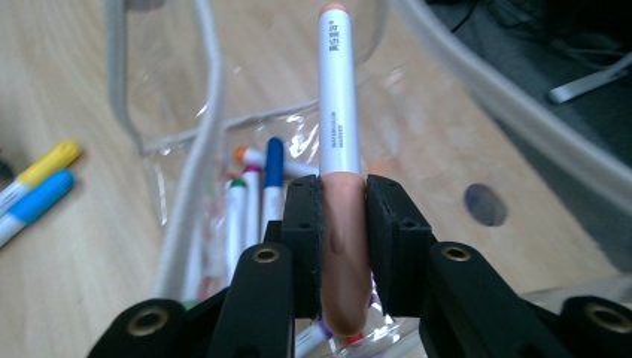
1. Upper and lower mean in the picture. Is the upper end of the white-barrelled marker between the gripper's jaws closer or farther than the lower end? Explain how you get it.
Ends: upper 331,3; lower 350,334
Axis, lower to upper (right, down, forward): (-0.02, -0.91, 0.41)
Result: Farther
